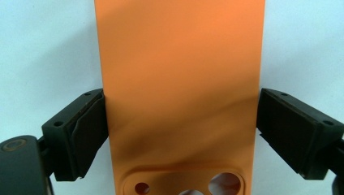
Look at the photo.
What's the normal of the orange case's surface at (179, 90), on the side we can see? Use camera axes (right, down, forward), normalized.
(0.02, 0.22, -0.98)
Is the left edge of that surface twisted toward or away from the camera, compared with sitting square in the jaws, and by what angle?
1° toward
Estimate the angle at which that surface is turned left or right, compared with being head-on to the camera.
3° right
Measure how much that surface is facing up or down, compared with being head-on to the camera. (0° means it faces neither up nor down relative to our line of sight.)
10° down
